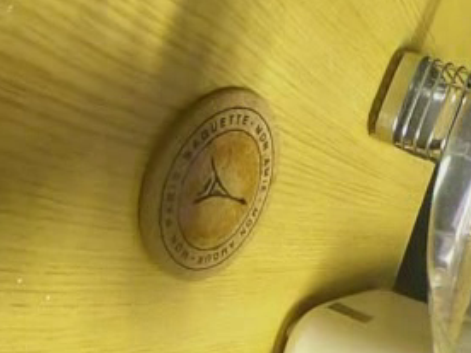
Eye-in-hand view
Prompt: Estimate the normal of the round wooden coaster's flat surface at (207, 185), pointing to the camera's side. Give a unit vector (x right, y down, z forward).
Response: (0.79, 0.29, -0.53)

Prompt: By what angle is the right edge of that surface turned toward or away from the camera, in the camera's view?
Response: 53 degrees away.

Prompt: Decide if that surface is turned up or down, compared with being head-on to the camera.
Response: Down.

